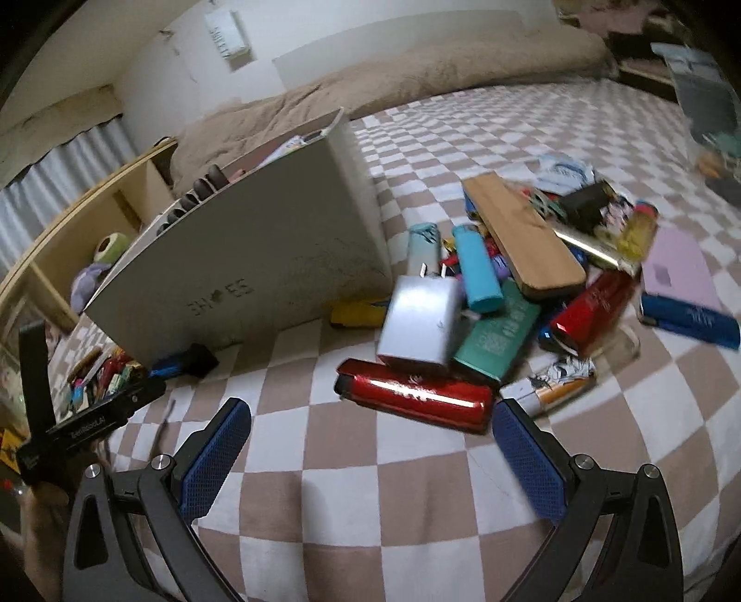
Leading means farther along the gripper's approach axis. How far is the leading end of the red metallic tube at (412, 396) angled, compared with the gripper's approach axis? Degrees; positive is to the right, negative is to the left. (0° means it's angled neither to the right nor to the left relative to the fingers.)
-57
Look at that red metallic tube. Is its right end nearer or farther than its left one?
nearer
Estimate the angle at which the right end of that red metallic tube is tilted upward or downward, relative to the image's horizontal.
downward by 14 degrees
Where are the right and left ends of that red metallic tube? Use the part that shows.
(490, 413) and (335, 375)
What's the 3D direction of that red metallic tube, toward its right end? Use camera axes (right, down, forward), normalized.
x=0.83, y=0.07, z=-0.55
